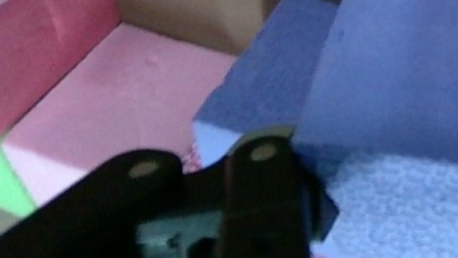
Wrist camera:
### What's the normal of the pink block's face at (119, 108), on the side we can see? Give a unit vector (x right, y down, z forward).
[-0.17, -0.51, -0.84]

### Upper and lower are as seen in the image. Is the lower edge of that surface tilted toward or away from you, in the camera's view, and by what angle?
35 degrees toward

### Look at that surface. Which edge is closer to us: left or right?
right

